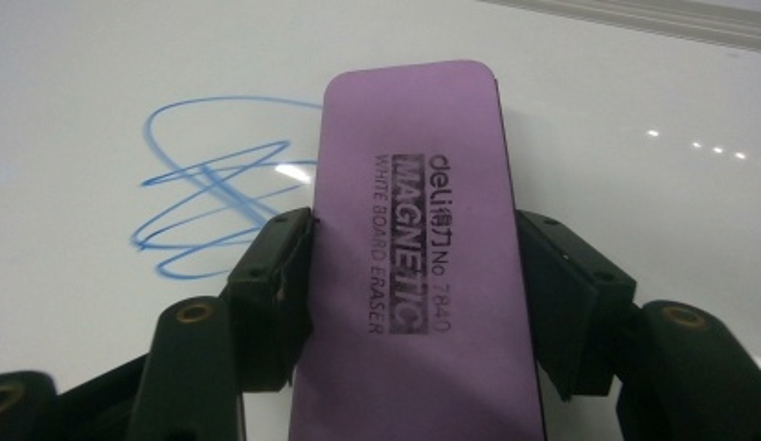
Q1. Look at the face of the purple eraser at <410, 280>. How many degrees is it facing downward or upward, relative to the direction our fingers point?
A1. Up by 39°

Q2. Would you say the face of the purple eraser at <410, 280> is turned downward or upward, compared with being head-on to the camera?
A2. Up

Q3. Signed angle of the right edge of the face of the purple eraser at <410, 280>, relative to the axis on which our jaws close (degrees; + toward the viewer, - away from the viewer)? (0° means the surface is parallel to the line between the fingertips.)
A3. 9

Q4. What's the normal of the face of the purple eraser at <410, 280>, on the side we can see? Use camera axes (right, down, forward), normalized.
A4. x=-0.13, y=-0.35, z=-0.93

